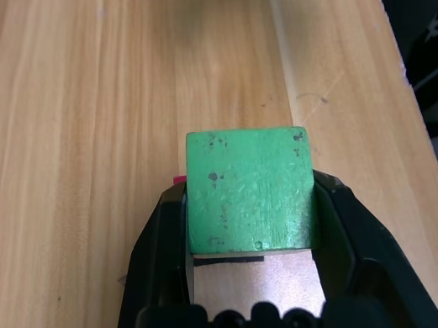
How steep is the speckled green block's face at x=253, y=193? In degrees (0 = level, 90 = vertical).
4 deg
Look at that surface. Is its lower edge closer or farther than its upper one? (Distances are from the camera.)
closer
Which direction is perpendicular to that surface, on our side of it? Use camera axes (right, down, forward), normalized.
x=-0.01, y=-0.33, z=-0.94
